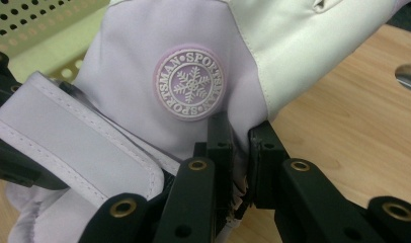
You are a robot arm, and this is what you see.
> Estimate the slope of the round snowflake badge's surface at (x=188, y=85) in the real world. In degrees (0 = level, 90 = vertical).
50 deg
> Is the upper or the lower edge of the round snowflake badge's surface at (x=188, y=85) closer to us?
upper
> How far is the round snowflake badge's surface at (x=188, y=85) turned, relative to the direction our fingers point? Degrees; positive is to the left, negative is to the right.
-3
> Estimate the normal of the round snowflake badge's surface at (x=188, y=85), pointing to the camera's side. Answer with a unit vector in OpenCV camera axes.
x=0.02, y=0.30, z=-0.95
